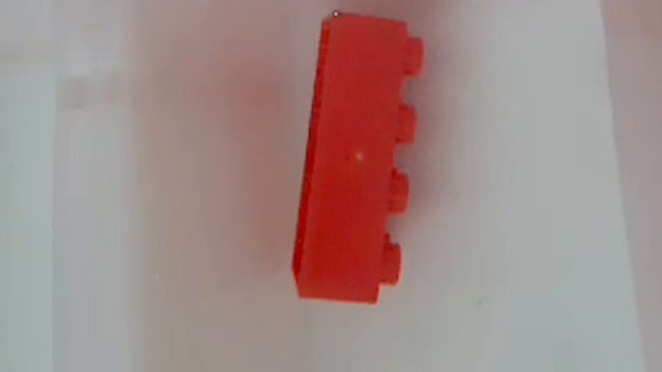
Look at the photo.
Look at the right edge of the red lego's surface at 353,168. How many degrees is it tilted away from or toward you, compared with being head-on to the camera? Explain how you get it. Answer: Normal (right, down, forward): [0.01, 0.12, -0.99]
Result: 2° away
